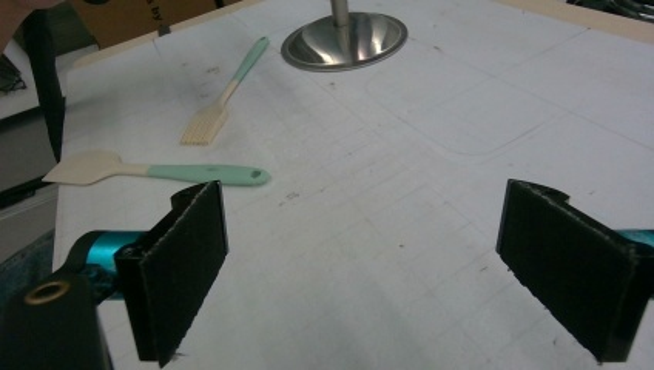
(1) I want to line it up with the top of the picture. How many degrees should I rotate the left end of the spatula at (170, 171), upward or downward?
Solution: turn it 4 deg down
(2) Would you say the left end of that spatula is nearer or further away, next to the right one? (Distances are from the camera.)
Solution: further away
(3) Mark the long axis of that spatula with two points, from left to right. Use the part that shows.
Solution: (44, 162) and (269, 177)
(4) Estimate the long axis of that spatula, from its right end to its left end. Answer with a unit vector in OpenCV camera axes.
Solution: [-0.95, -0.07, 0.31]
